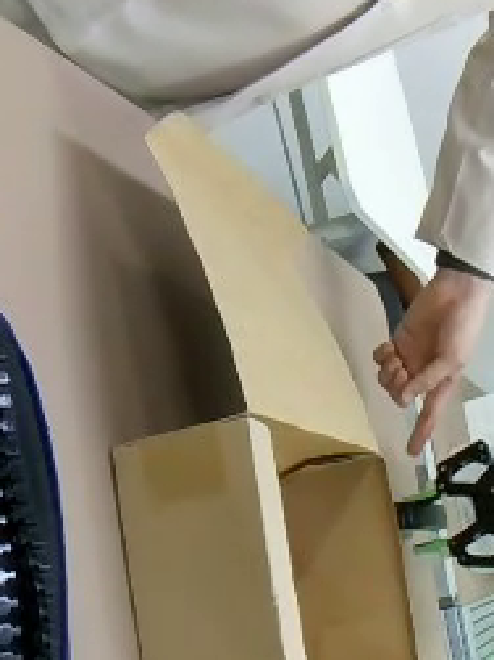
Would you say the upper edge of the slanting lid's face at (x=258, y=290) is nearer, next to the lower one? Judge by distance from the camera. nope
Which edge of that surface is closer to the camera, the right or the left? the left edge
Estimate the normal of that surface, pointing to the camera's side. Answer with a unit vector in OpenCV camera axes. (0.86, -0.41, -0.29)
